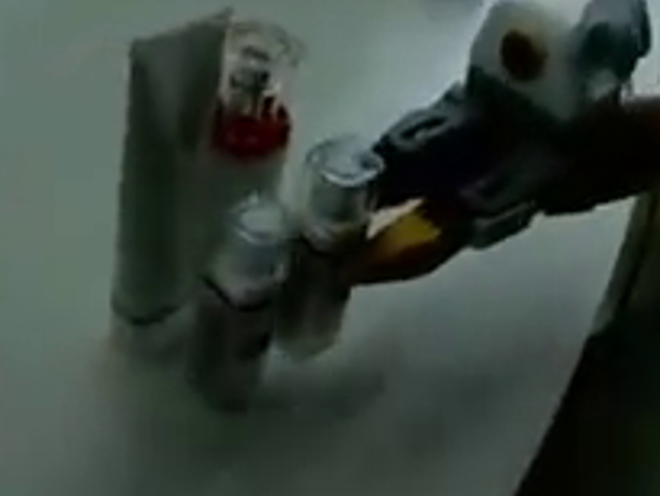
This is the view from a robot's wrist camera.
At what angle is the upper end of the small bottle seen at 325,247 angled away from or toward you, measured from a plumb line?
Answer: Away by 3°.
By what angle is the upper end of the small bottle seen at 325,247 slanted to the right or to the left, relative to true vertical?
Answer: Left by 4°.
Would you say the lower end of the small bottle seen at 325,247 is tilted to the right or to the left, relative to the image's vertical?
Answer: Left.
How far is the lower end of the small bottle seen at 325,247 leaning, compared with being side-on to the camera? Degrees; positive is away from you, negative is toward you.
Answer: 39
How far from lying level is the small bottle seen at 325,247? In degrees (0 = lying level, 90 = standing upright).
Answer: 84°.
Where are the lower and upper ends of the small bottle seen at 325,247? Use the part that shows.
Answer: 300,357 and 349,136
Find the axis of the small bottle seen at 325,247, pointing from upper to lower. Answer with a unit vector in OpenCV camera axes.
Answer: [-0.16, 0.77, 0.61]
